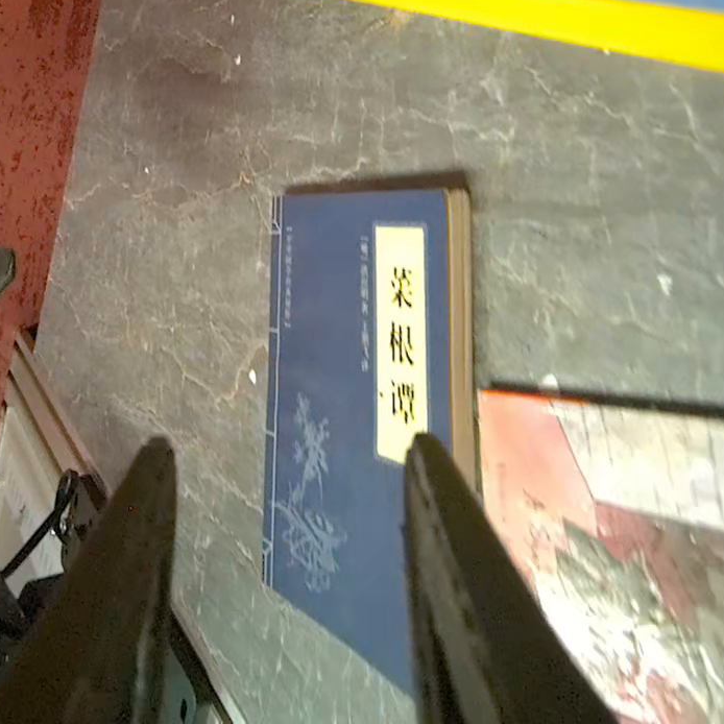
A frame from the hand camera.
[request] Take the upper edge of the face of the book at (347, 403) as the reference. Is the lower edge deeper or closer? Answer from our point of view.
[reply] Deeper
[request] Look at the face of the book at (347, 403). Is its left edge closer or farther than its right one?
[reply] Farther
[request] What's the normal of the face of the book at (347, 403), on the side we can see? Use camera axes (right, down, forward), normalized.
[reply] x=-0.75, y=0.09, z=-0.66
